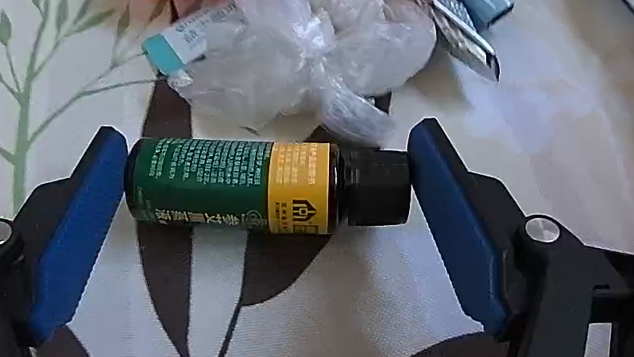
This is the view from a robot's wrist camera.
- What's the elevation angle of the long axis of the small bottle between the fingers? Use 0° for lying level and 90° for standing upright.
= 2°
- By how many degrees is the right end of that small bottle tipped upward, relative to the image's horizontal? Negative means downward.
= -4
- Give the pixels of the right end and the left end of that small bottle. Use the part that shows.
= (x=409, y=193) and (x=125, y=173)
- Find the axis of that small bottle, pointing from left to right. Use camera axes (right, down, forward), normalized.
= [1.00, 0.05, 0.02]
